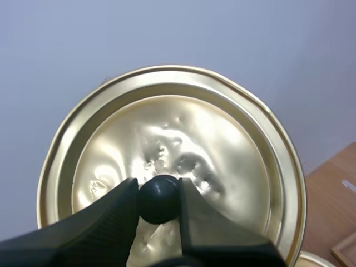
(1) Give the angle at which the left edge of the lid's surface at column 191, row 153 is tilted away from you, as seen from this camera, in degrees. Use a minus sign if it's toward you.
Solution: 3
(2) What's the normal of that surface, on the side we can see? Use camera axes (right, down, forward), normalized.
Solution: [-0.12, -0.11, -0.99]
